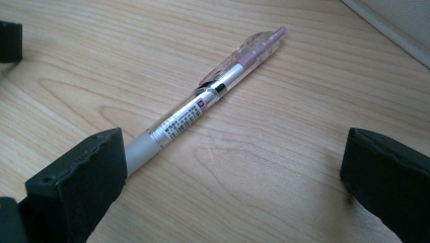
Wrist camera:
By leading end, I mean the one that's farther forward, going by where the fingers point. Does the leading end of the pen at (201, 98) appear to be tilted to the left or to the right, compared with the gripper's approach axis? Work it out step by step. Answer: Ends: right (282, 25); left (122, 169)
Axis, left to right (right, down, forward): x=0.70, y=-0.67, z=0.26
Fingers: x=-0.01, y=-0.31, z=0.95
Result: Right
